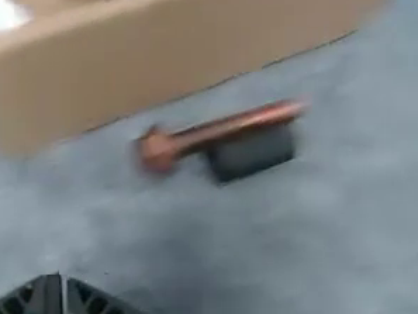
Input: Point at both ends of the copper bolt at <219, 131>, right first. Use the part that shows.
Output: <304, 104> and <139, 157>
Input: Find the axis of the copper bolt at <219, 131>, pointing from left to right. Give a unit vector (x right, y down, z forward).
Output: (0.82, -0.28, 0.50)
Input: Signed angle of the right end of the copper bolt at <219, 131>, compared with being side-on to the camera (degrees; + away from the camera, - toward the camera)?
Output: 32
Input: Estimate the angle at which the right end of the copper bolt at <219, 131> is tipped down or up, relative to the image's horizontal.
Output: Up by 18°
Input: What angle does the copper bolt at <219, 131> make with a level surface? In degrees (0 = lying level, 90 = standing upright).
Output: 5°
